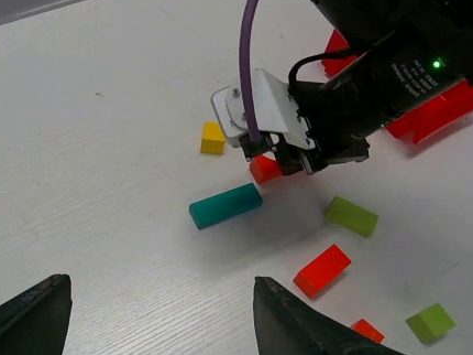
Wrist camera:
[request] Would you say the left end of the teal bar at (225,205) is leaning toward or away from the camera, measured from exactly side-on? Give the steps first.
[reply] Ends: left (191,218); right (260,193)
Axis, right to left (right, down, forward): (-0.88, 0.30, -0.37)
Result: Toward.
